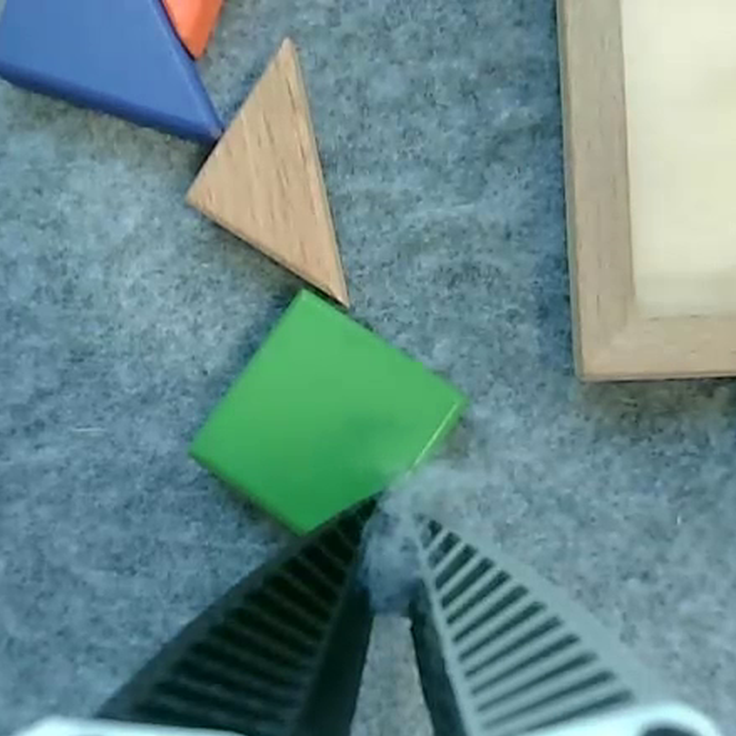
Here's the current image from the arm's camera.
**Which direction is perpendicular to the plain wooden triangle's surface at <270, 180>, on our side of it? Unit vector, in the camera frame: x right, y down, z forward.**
[-0.12, -0.09, -0.99]

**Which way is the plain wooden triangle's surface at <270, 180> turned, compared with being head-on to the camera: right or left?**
Left.

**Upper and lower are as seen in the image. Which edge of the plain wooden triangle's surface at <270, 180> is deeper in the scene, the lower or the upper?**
The upper edge.

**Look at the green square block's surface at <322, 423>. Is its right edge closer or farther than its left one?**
Closer.

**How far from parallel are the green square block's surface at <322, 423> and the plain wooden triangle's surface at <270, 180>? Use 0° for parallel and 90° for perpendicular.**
3 degrees.

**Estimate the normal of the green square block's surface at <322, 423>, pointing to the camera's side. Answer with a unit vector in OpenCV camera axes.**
[-0.13, -0.15, -0.98]

